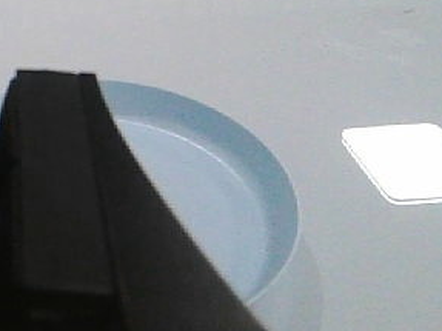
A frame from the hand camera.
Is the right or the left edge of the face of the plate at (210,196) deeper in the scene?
The right edge.
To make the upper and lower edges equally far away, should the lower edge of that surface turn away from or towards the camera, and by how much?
Turn it away from the camera by 52°.
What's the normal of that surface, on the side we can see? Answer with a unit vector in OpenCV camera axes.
x=0.09, y=-0.80, z=-0.59
